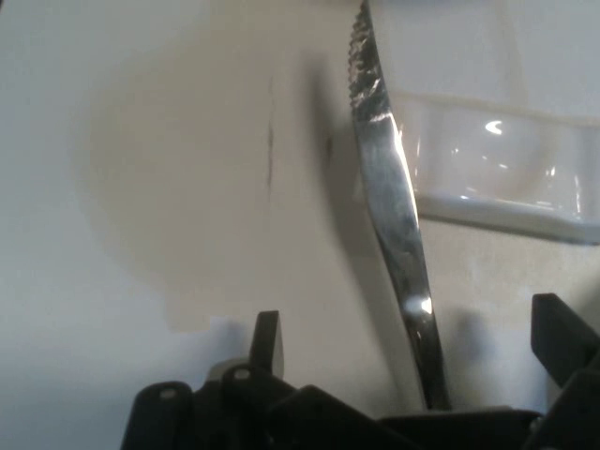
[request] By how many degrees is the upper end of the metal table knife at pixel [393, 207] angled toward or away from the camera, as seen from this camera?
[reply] Toward the camera by 3°
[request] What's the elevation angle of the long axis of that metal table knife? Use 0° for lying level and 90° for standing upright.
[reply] 13°
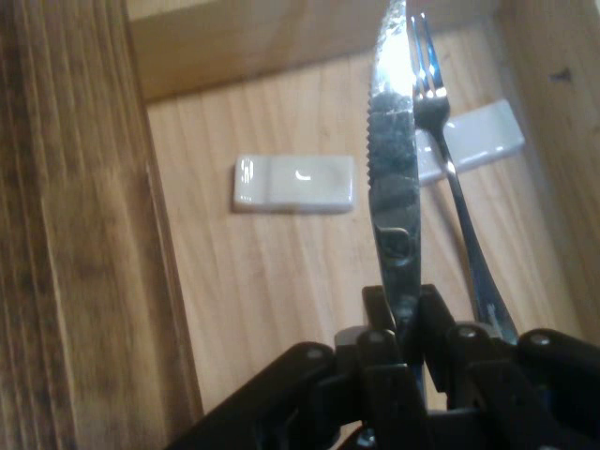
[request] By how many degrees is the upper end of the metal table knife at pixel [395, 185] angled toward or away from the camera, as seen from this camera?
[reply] Toward the camera by 6°
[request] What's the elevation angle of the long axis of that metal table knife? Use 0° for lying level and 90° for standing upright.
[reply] 20°
